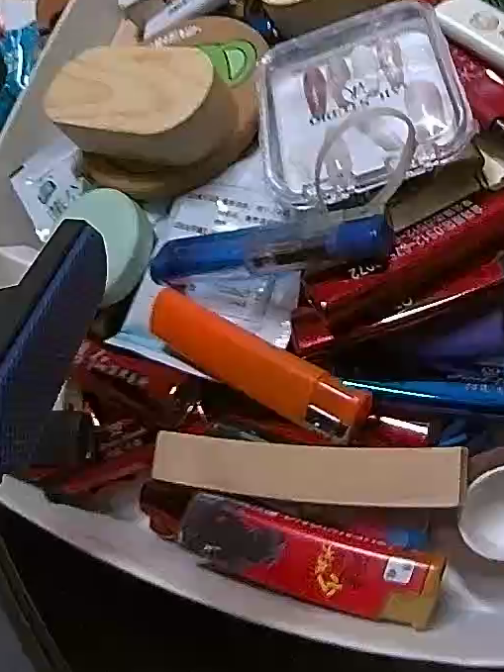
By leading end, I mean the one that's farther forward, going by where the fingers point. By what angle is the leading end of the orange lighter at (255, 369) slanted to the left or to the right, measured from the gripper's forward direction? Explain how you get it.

Ends: left (149, 306); right (365, 425)
Axis, right to left (right, down, forward): (-0.76, -0.41, 0.50)
Fingers: (0.08, -0.64, 0.76)
Result: Left by 54 degrees.

